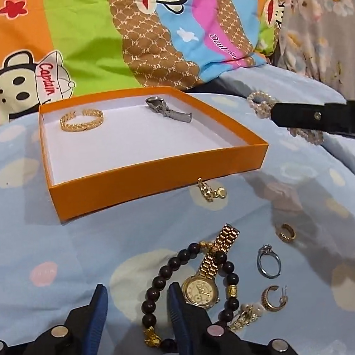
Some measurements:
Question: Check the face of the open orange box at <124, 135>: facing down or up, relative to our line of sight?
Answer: up

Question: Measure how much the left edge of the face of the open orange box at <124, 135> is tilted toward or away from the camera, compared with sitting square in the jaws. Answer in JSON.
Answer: {"direction": "none", "degrees": 0}

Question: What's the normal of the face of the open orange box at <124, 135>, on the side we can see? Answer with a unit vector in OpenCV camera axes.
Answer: [0.14, -0.77, -0.62]

